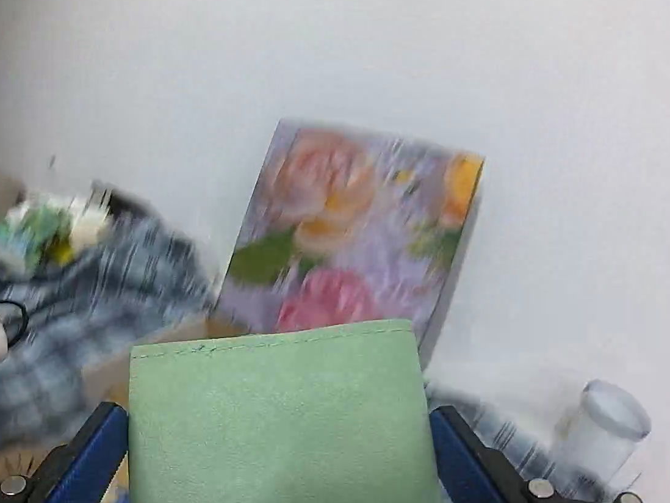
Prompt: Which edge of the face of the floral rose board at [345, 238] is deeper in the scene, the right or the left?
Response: left

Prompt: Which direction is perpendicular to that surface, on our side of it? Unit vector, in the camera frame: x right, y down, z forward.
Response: (-0.41, -0.15, -0.90)

